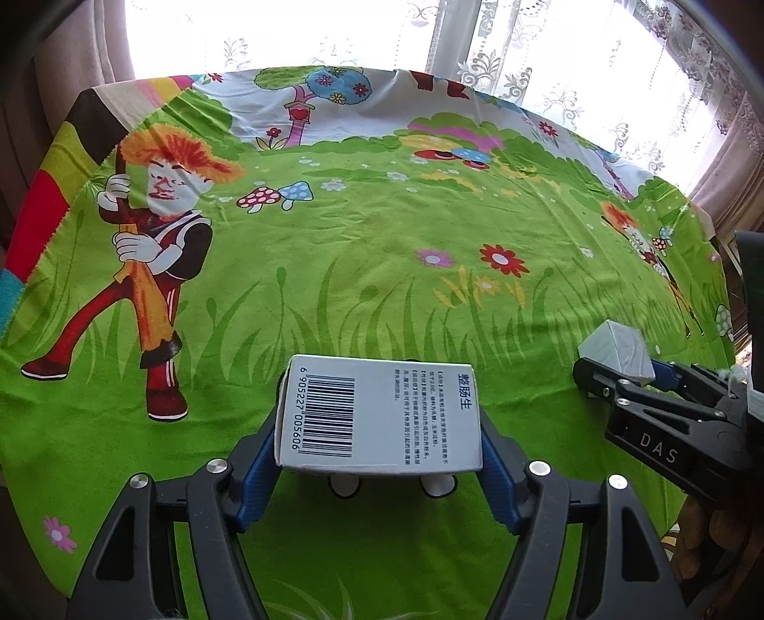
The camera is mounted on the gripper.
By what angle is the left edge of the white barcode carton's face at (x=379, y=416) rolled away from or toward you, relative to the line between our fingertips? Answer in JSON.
{"direction": "toward", "degrees": 7}
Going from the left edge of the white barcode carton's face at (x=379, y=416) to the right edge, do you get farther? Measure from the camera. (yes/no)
Yes
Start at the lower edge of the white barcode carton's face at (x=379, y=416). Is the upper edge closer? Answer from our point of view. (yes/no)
No
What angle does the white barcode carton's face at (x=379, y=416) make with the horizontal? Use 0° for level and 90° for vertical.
1°
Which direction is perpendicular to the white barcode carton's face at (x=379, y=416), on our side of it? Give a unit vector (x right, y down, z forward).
(0.14, -0.56, -0.81)
